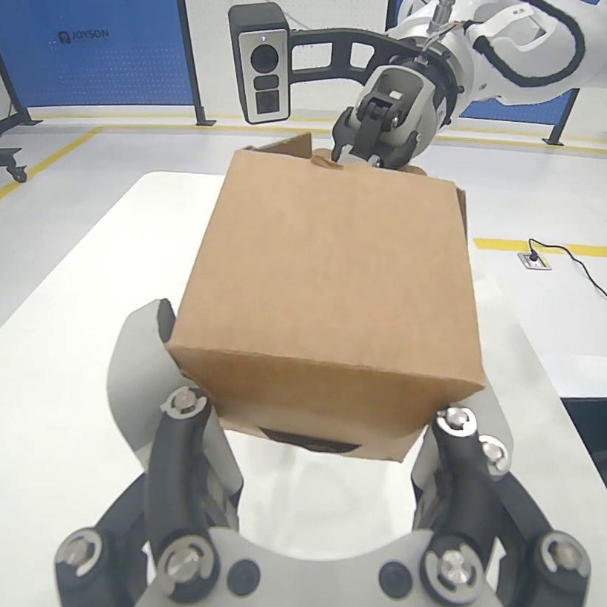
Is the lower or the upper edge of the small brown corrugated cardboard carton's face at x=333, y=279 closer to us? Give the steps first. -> Normal (right, down, forward): (0.01, -0.52, -0.85)
Result: The lower edge
